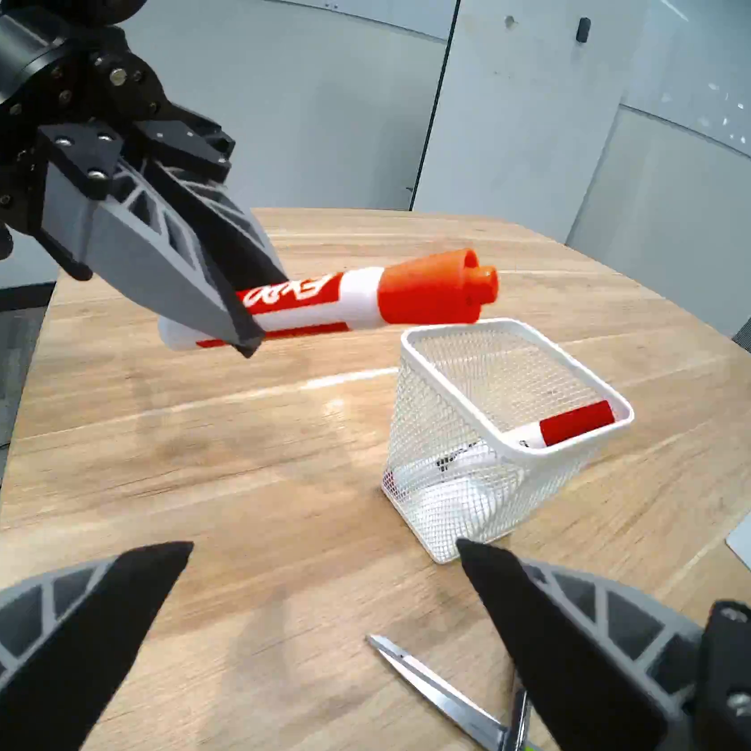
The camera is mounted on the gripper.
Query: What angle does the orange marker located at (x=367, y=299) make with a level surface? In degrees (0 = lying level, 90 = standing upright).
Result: 27°.
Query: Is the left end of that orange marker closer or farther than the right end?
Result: Farther.
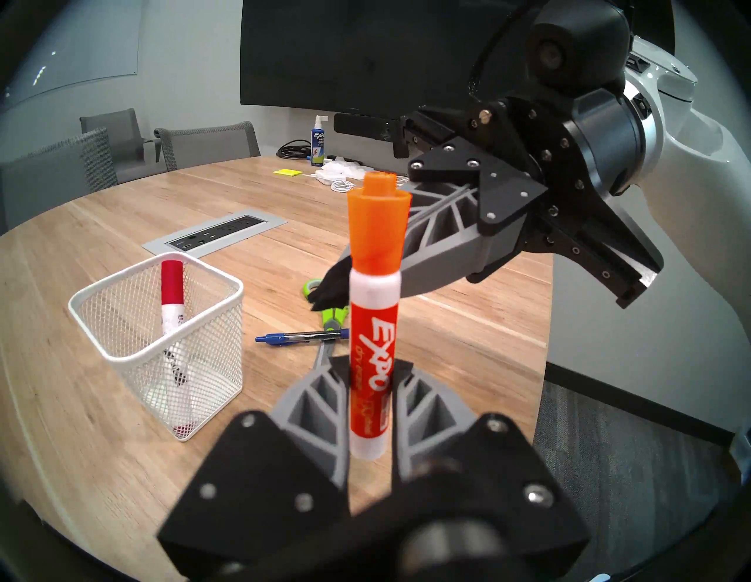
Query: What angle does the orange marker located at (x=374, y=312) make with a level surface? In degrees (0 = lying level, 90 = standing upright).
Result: 82°.
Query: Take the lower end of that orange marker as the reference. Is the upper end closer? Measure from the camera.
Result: Yes.
